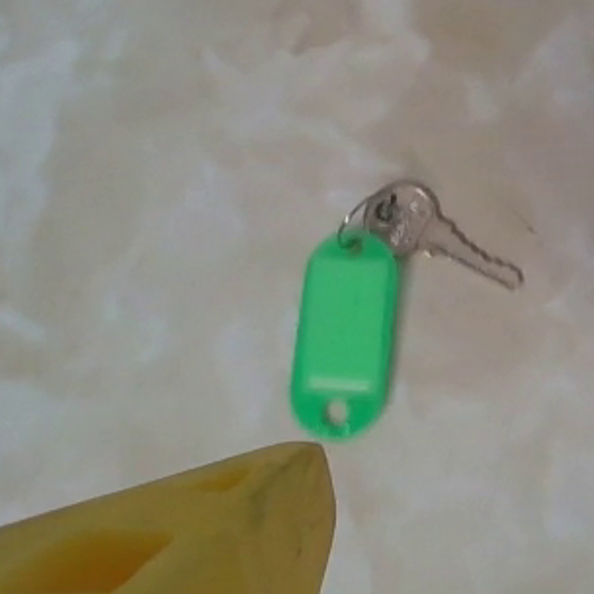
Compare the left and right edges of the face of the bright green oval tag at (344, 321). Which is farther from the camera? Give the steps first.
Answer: Normal (right, down, forward): [-0.34, -0.07, -0.94]
Result: Left.
